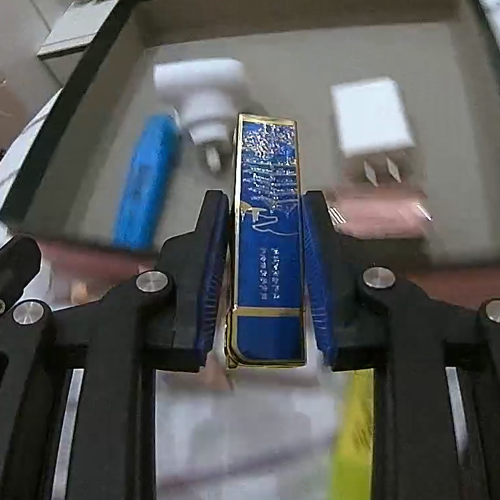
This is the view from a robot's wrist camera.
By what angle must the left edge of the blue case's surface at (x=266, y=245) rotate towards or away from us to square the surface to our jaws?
turn it away from us by 11 degrees
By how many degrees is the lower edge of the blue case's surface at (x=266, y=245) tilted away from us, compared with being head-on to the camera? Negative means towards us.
-20
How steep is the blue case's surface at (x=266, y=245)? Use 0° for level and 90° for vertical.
25 degrees
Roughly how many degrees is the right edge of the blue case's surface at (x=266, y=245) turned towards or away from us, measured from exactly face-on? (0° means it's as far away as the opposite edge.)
away by 12 degrees
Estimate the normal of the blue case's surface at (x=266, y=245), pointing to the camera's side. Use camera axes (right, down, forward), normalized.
x=0.16, y=-0.32, z=-0.93
